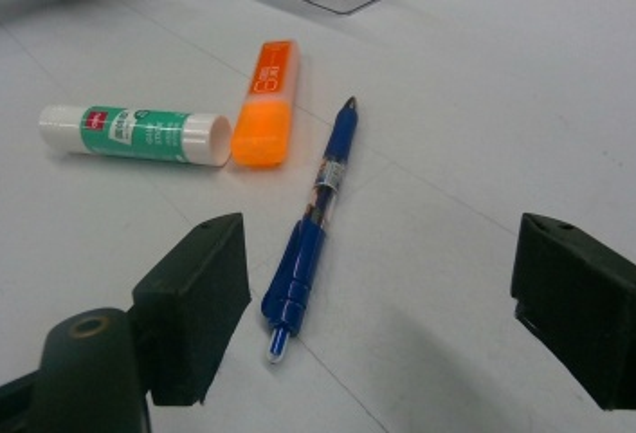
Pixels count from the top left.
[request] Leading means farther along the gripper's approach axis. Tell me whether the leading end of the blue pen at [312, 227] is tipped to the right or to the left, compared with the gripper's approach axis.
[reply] right
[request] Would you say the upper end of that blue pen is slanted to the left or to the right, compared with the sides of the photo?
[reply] right
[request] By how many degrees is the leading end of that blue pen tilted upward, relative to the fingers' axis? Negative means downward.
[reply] 34
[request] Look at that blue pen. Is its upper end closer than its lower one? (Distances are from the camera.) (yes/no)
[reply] no
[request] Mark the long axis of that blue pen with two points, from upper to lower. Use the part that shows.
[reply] [355, 98] and [268, 360]
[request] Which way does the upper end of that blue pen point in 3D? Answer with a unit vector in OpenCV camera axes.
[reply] (0.25, -0.77, 0.59)
